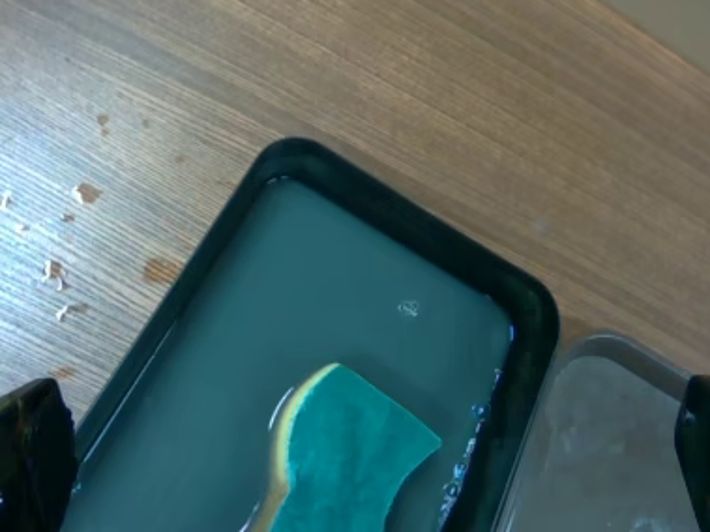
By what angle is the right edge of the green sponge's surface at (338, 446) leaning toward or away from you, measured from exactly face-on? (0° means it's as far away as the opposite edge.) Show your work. Normal (right, down, forward): [0.31, -0.19, -0.93]
Result: away by 17 degrees
